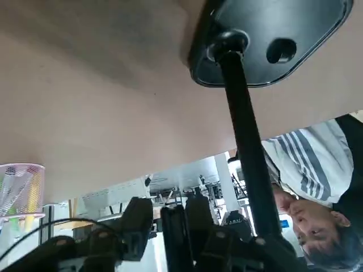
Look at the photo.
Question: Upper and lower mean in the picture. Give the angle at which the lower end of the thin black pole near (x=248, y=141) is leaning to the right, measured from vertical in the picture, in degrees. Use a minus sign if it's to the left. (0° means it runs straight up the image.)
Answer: 13

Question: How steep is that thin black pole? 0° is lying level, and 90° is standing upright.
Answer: 86°

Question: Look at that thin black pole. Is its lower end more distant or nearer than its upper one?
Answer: nearer

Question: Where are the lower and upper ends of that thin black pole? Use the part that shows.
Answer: (x=268, y=235) and (x=227, y=51)

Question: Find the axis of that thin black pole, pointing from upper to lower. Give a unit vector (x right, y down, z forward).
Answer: x=0.12, y=0.94, z=-0.31

